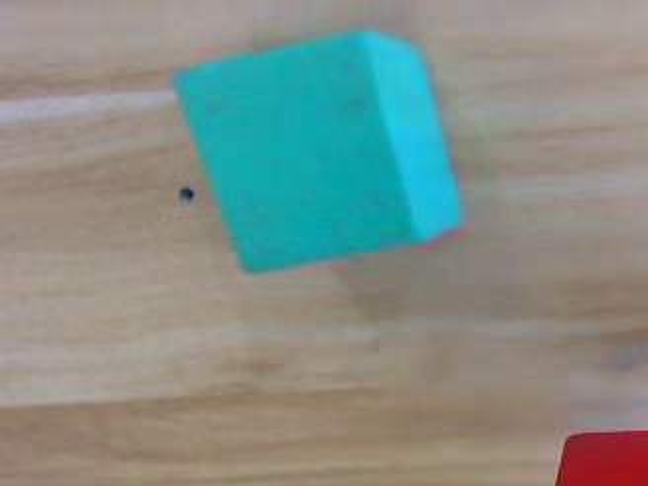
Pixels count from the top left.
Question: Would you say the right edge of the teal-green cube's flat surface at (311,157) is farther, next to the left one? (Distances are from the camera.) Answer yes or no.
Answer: no

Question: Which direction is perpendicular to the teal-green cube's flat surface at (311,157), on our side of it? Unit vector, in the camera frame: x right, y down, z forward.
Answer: [-0.37, 0.14, -0.92]

